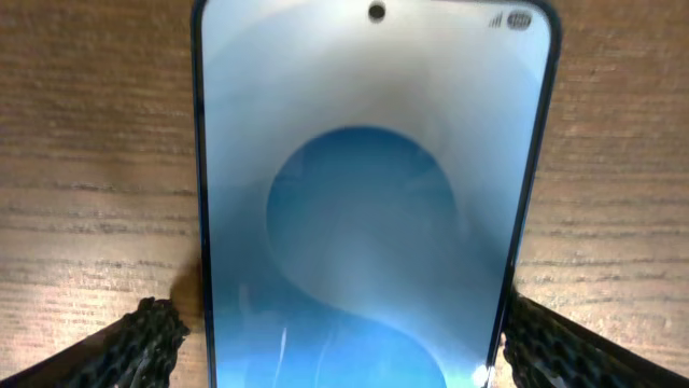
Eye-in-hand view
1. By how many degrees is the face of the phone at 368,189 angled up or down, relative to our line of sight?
Down by 14°
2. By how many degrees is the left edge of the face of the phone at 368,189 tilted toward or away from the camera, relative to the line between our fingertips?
0°
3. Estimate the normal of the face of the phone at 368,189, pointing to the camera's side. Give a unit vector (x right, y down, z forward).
[0.00, 0.25, -0.97]
